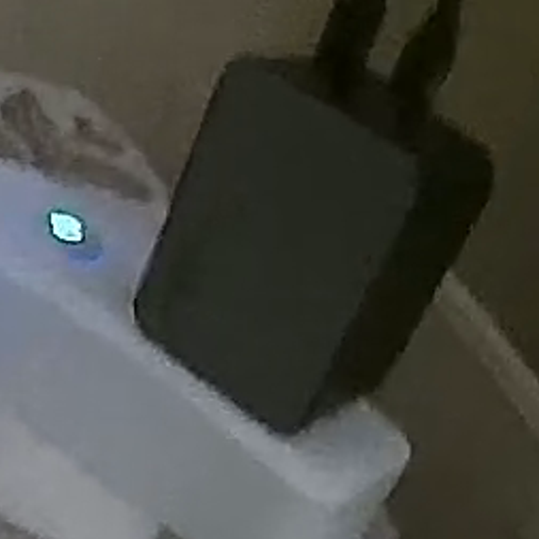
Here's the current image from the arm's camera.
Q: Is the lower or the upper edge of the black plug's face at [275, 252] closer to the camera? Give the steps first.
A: Normal (right, down, forward): (-0.45, 0.19, -0.87)
Result: Upper.
